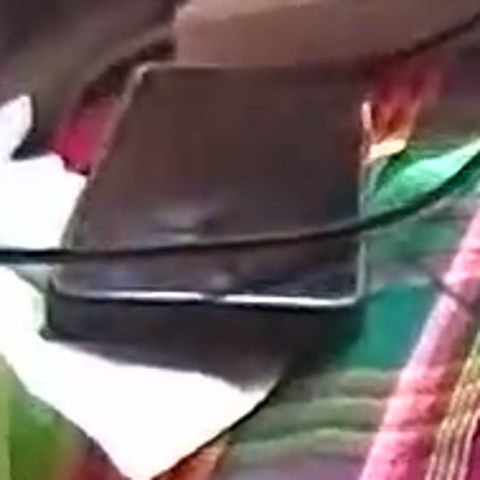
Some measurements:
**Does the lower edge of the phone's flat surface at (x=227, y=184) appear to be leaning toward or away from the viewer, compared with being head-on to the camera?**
Toward.

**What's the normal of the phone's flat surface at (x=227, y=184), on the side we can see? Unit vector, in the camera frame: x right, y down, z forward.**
[0.06, -0.91, -0.40]

